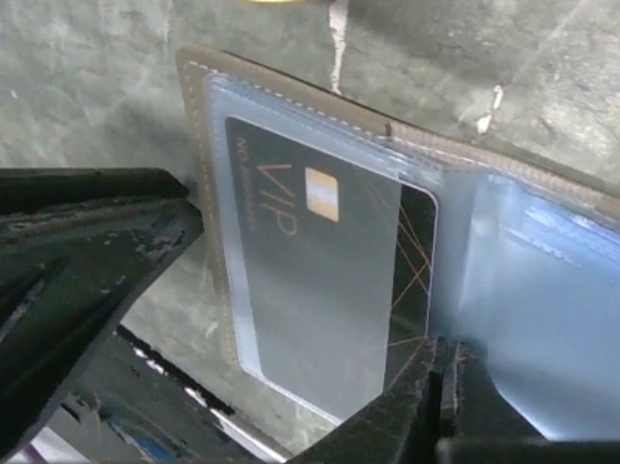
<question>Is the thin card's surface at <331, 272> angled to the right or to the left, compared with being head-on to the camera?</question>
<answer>left</answer>
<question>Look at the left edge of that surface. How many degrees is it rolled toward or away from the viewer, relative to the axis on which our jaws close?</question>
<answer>31° away</answer>
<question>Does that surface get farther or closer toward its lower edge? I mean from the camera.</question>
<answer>farther</answer>
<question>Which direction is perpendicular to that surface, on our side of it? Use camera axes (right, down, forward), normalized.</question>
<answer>x=-0.68, y=0.42, z=-0.60</answer>
